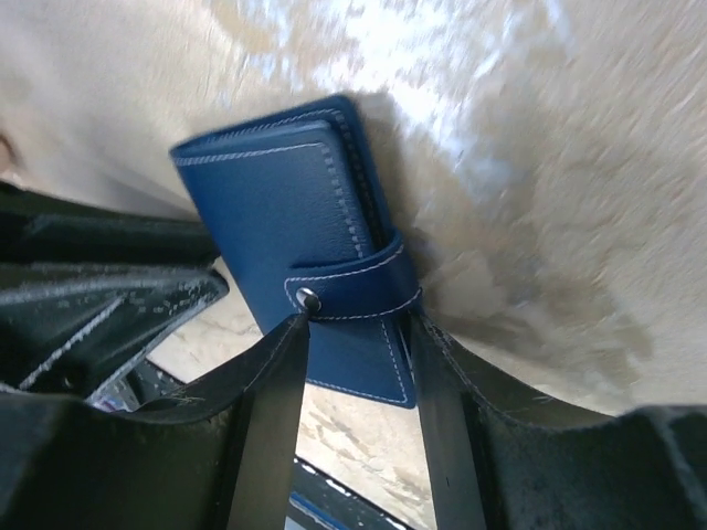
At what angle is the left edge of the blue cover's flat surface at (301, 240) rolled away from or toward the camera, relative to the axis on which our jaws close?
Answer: 29° away from the camera
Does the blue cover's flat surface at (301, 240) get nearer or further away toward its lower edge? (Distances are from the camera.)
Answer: Further away
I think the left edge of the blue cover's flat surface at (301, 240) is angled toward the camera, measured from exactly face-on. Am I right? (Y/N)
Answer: N
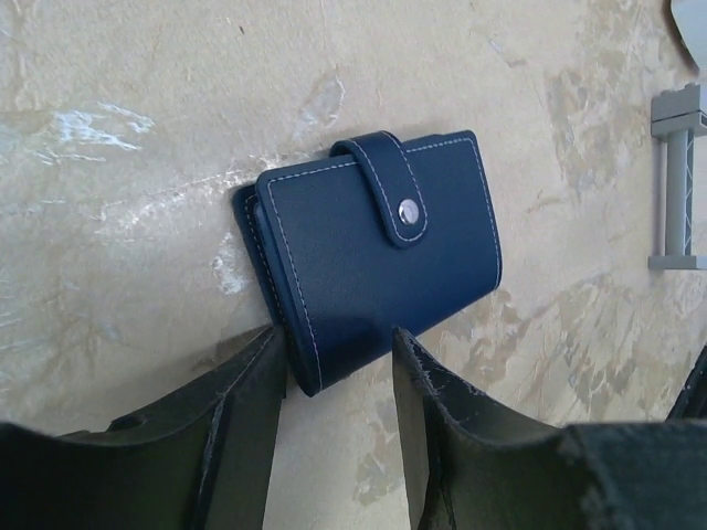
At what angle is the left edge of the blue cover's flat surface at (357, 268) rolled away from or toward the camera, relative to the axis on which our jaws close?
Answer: 33° toward the camera
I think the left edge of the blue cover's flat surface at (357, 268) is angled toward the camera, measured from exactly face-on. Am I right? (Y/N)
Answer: Y
